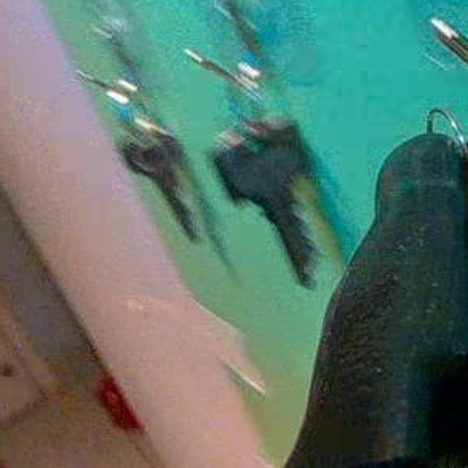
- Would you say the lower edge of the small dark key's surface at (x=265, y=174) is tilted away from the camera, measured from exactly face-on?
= yes
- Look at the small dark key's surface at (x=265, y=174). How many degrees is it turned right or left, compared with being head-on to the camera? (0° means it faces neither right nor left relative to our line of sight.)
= 9° right
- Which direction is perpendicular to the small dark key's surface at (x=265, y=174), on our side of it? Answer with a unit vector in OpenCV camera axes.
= (0.11, 0.41, -0.90)
